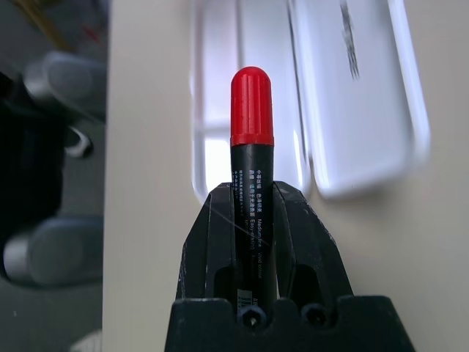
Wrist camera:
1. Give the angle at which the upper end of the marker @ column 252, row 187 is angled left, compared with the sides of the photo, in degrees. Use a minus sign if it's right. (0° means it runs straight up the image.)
1
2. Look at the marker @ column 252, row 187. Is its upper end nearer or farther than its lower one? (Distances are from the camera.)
Farther
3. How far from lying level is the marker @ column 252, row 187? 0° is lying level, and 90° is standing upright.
4 deg
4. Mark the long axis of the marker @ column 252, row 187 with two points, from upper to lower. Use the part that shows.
column 249, row 66 and column 255, row 311
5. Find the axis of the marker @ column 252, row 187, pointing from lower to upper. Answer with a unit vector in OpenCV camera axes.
[-0.01, -0.99, 0.17]
